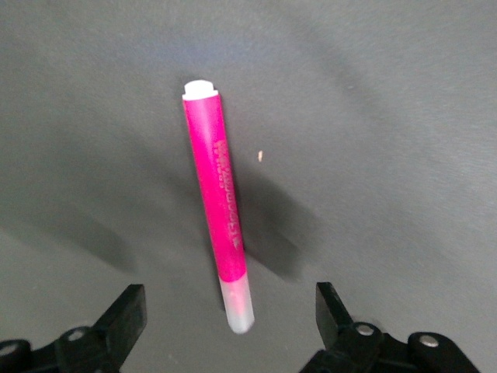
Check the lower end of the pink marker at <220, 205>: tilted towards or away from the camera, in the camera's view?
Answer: Away
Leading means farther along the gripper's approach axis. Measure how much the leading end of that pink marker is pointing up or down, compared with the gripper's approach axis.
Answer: 72 deg down
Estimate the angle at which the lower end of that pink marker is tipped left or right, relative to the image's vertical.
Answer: 10 deg right
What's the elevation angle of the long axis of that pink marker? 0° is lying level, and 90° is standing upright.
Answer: 2 deg
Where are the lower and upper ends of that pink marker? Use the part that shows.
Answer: <243, 332> and <198, 80>
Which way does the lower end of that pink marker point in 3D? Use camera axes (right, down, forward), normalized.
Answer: x=0.12, y=0.92, z=0.38
